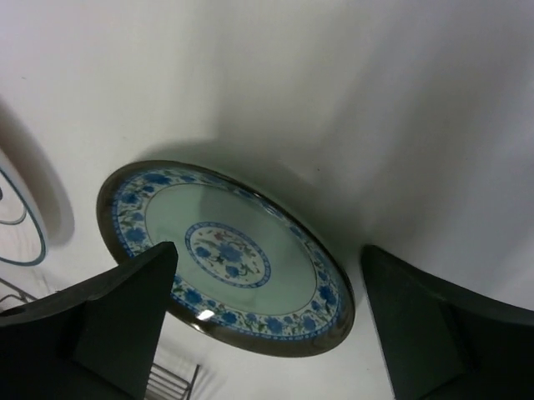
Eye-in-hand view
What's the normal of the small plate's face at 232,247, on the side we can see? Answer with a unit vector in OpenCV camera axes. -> (-0.36, 0.61, -0.71)
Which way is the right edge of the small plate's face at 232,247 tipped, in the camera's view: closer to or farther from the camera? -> Closer
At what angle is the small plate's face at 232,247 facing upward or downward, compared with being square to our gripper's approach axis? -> Up by 8 deg
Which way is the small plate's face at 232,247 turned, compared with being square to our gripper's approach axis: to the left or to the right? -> Left
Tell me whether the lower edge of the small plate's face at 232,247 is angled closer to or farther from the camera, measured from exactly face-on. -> Farther
